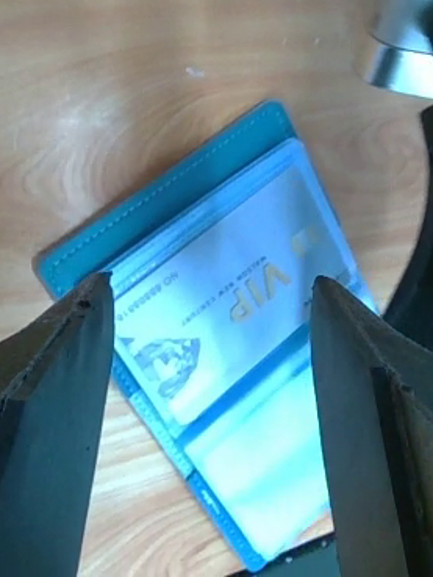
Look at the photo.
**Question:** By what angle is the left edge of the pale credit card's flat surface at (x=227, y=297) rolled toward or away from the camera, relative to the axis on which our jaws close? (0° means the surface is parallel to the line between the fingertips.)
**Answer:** 27 deg toward the camera.

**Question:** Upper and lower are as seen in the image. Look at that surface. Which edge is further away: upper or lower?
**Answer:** The lower edge.

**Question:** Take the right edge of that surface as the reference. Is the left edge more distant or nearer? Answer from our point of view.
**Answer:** Nearer.

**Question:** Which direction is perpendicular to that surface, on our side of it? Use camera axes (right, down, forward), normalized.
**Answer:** x=0.46, y=0.23, z=-0.85

